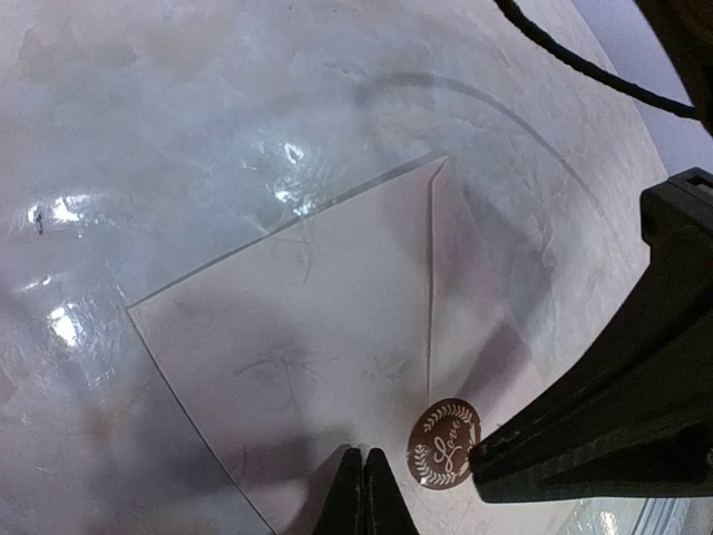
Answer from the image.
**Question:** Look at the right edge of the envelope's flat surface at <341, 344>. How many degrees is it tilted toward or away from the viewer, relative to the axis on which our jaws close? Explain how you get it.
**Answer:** Normal (right, down, forward): (0.50, -0.22, -0.84)
Line between the fingertips: (1.00, -0.02, -0.01)
Result: 31° away from the viewer

